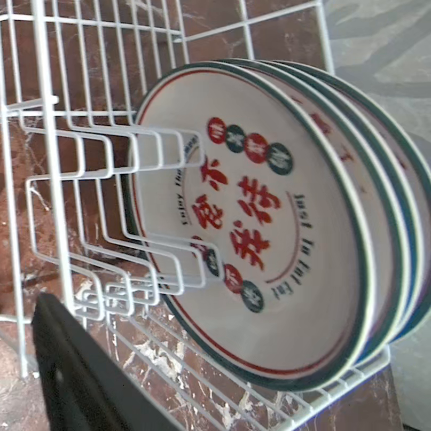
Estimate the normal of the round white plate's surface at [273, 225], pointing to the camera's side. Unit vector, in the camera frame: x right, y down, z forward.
[-0.81, 0.12, -0.58]

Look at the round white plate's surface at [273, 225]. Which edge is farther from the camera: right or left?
The left edge.

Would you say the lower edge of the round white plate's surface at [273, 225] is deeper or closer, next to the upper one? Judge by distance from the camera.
Deeper.

